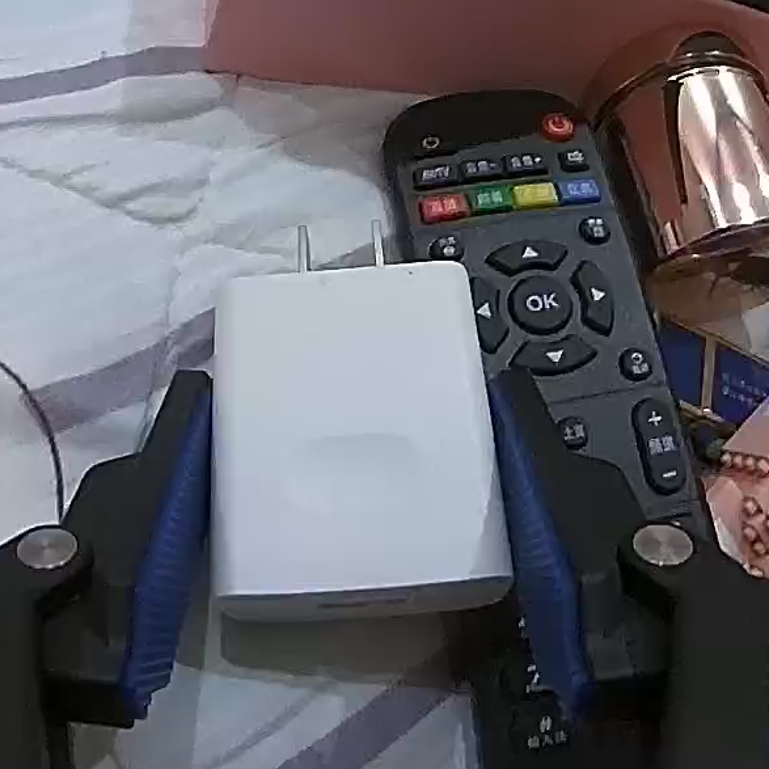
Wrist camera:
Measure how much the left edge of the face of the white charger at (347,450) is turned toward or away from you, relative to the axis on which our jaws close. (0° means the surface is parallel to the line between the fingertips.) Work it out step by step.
Normal (right, down, forward): (0.00, -0.42, -0.91)
Line between the fingertips: (1.00, 0.00, 0.06)
Result: 3 degrees away
